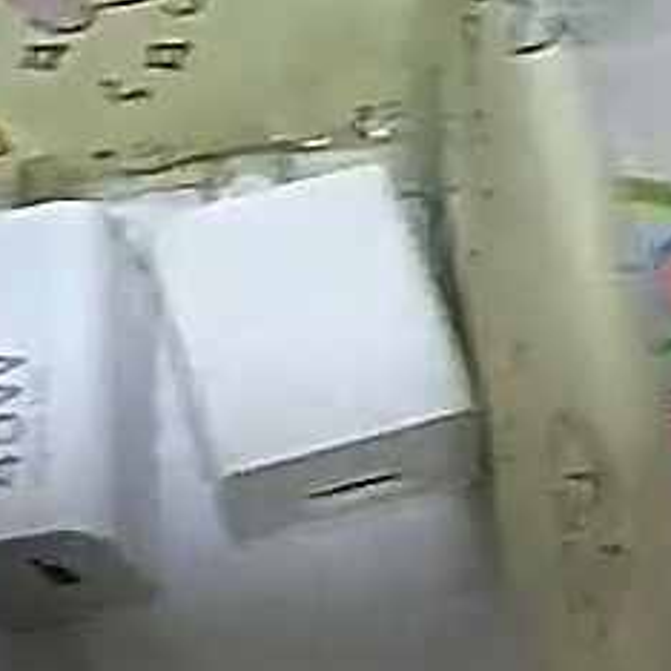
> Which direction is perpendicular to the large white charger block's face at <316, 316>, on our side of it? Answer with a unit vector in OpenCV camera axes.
(-0.11, -0.50, -0.86)
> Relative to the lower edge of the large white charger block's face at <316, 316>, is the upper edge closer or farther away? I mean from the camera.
Farther away
